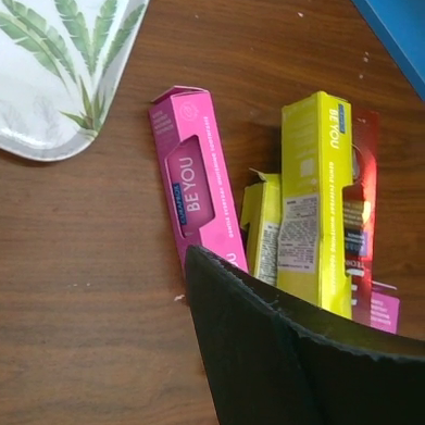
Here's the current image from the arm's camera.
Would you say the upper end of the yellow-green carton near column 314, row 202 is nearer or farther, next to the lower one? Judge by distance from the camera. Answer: farther
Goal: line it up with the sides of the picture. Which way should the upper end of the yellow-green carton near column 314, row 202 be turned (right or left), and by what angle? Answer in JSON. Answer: {"turn": "left", "degrees": 1}
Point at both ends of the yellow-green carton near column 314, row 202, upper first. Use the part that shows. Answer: column 316, row 92 and column 311, row 313
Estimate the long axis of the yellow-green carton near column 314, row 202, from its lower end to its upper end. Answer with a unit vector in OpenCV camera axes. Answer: [0.09, -0.97, 0.22]
